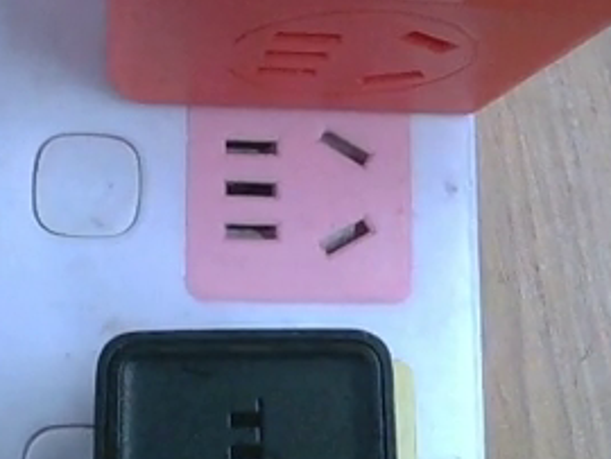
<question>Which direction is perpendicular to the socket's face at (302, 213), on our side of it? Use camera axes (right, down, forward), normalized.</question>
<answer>x=0.14, y=-0.10, z=-0.99</answer>
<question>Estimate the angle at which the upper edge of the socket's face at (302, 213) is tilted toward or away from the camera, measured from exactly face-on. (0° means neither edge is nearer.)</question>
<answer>away by 7 deg</answer>
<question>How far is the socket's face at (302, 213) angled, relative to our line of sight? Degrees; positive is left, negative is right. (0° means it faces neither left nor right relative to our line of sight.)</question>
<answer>-8</answer>
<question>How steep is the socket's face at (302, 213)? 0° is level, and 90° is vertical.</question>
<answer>3 deg</answer>
